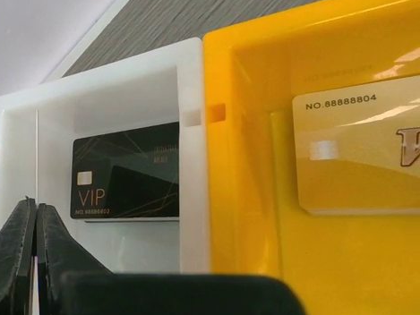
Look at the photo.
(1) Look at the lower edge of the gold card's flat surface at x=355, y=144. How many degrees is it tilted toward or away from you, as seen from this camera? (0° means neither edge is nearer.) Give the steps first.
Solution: Normal (right, down, forward): (-0.27, -0.09, -0.96)
Result: 6 deg toward
